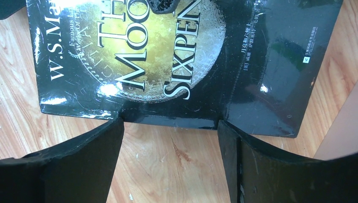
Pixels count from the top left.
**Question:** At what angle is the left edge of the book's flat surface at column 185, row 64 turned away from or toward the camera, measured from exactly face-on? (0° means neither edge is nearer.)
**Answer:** 3 degrees toward the camera

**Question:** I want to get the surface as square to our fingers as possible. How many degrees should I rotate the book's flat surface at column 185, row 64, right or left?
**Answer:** turn it 1 degree left

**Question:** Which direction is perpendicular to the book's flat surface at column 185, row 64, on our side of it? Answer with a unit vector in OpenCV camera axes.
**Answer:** x=0.02, y=0.31, z=-0.95

